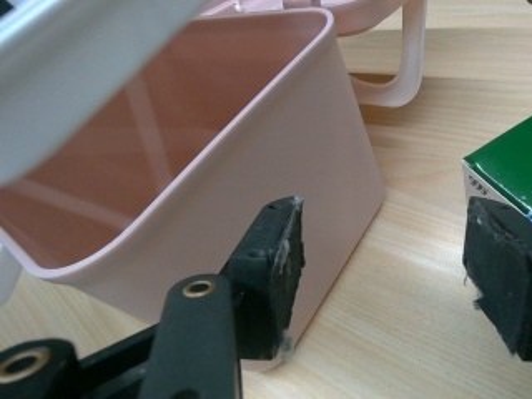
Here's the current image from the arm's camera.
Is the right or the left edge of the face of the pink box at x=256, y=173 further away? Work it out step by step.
Normal (right, down, forward): [0.68, 0.25, -0.69]
Result: the right edge
